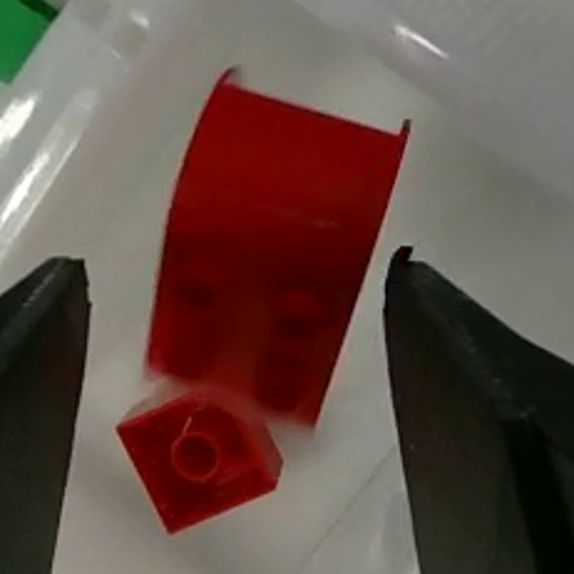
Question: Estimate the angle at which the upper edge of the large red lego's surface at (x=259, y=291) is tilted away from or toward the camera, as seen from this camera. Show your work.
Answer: Normal (right, down, forward): x=-0.12, y=0.50, z=-0.86
Result: Toward the camera by 31°

